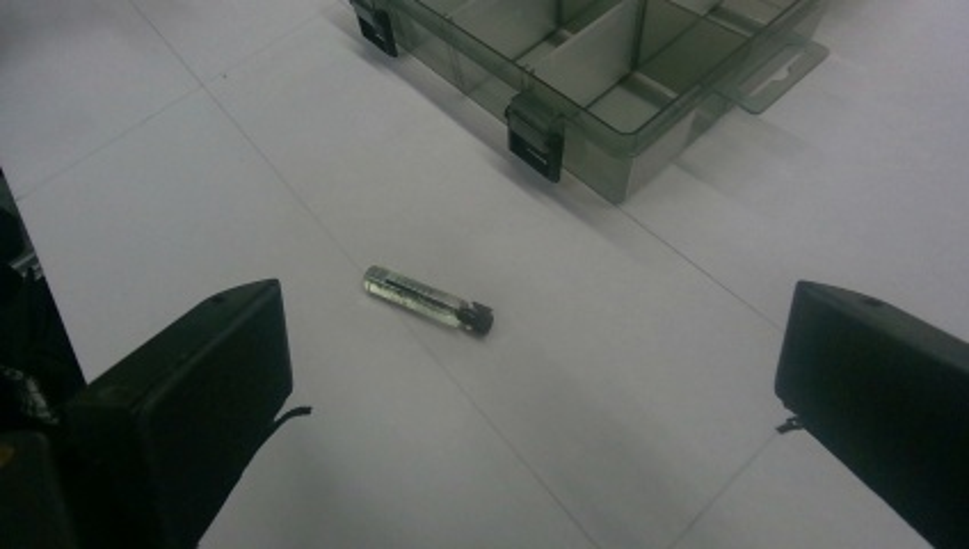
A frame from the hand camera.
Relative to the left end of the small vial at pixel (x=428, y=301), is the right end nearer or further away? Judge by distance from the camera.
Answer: nearer
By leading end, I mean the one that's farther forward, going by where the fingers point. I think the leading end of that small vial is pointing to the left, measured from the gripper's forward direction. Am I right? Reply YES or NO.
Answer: YES
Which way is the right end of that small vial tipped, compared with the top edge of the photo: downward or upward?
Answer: downward
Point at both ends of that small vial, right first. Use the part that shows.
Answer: (x=491, y=326) and (x=365, y=276)
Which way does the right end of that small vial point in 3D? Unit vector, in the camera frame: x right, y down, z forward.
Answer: x=0.88, y=0.31, z=-0.36
